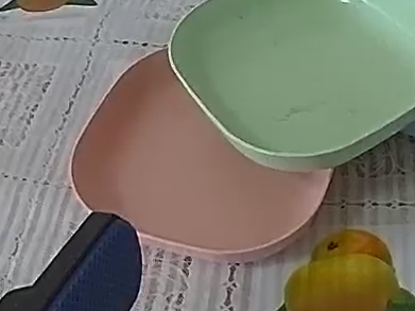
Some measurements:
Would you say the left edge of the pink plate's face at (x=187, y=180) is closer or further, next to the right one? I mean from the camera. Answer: further
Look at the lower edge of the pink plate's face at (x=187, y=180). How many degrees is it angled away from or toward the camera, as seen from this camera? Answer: toward by 35 degrees
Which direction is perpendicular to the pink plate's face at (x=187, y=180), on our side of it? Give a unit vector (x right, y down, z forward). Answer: (-0.18, -0.59, -0.79)
